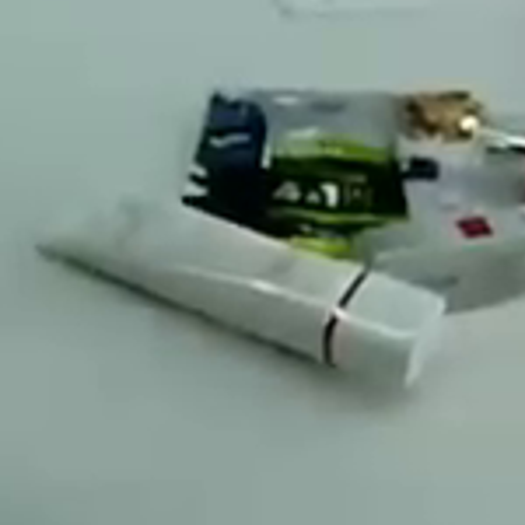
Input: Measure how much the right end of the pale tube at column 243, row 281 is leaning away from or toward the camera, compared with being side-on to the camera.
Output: 32 degrees toward
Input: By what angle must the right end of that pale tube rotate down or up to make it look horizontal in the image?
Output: Turn it 20 degrees up
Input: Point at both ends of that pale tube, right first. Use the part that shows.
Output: column 433, row 345 and column 57, row 206
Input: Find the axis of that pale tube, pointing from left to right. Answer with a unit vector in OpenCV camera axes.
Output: x=0.83, y=0.28, z=-0.47
